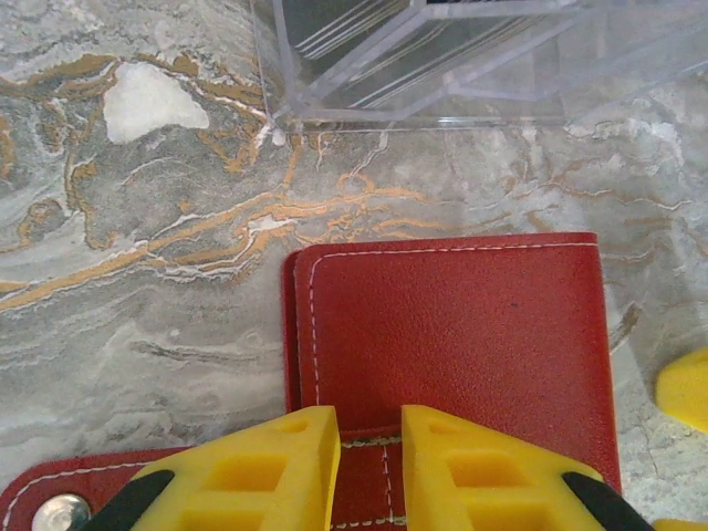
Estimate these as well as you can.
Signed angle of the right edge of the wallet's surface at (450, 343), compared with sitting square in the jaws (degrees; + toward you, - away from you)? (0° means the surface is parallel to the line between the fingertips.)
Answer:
-8
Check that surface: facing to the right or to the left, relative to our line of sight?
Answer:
to the right
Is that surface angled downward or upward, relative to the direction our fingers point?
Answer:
upward
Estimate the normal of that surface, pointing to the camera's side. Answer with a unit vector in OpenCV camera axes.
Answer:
x=0.11, y=-0.04, z=-0.99
